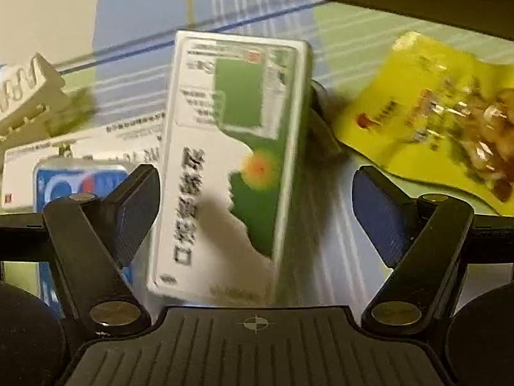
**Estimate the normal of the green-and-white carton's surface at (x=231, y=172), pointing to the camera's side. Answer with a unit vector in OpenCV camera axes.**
x=-0.21, y=0.13, z=-0.97

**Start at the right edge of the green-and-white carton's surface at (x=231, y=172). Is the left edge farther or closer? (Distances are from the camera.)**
farther

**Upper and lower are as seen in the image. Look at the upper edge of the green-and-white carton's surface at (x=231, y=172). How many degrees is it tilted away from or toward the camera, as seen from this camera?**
5 degrees toward

